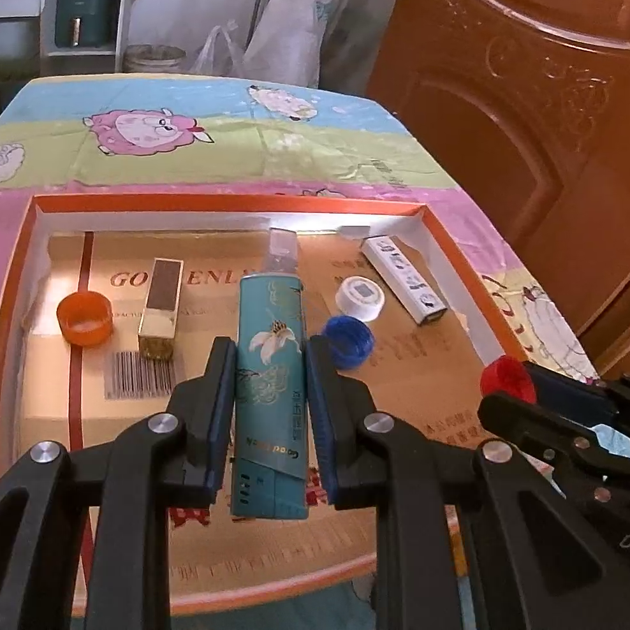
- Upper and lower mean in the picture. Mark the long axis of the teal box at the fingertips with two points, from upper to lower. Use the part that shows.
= [268, 273] and [274, 519]
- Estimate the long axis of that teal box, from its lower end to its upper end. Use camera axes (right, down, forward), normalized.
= (-0.08, -0.89, 0.44)
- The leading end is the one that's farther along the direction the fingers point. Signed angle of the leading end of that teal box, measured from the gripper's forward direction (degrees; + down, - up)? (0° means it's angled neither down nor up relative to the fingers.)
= -38
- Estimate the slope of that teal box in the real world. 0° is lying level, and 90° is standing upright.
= 11 degrees
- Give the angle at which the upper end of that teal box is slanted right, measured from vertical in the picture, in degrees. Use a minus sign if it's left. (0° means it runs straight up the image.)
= -1
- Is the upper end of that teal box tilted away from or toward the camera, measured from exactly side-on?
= away
